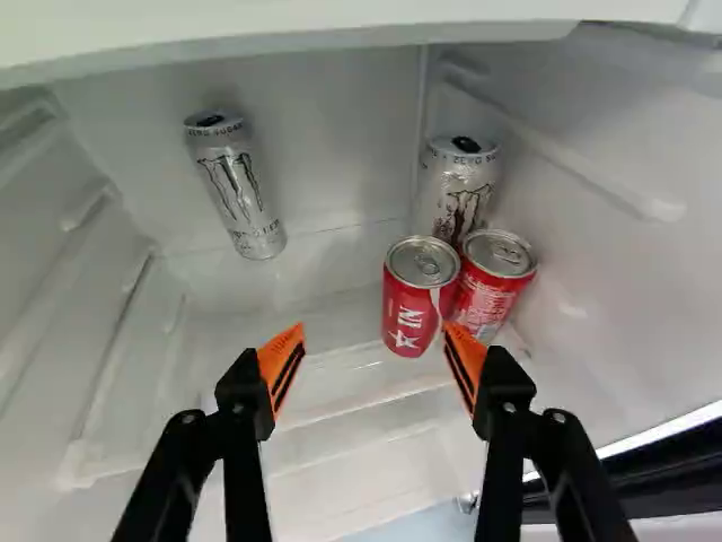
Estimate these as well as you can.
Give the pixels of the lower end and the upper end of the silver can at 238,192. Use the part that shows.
266,258 and 204,110

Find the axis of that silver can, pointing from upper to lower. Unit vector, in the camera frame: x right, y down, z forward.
(0.05, 0.68, 0.73)

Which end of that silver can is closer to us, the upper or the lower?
the upper end

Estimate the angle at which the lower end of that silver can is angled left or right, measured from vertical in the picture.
right by 23°

